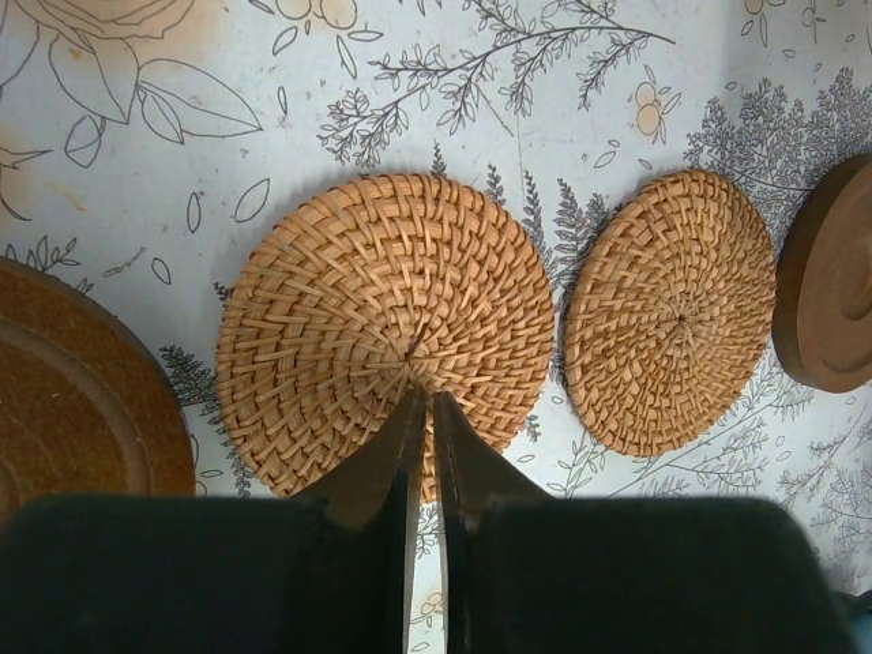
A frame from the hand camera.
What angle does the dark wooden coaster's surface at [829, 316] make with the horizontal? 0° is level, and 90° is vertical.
6 degrees

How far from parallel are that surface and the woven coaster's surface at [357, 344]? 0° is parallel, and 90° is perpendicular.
7 degrees

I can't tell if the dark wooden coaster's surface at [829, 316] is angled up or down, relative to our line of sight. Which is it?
down

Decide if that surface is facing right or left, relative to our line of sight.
right

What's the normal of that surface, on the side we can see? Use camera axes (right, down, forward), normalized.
[0.50, 0.14, -0.86]

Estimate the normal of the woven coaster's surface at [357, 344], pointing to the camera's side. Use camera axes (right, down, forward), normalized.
[0.42, 0.23, -0.88]

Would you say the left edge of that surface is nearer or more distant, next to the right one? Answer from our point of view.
nearer

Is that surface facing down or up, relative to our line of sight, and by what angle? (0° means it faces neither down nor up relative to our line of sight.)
down by 15 degrees

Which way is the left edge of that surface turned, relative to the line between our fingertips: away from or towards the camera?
towards the camera

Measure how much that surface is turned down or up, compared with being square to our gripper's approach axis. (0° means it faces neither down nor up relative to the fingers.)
up by 35 degrees

